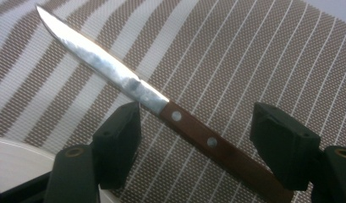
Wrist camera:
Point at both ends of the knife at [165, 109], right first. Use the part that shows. [289, 202] and [33, 9]
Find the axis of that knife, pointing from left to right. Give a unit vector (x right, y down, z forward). x=0.80, y=0.60, z=-0.10
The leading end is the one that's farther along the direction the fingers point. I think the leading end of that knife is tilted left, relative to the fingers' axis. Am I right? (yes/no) yes
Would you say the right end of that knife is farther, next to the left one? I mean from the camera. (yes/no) no
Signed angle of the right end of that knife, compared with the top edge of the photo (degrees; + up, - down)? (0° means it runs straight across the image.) -37
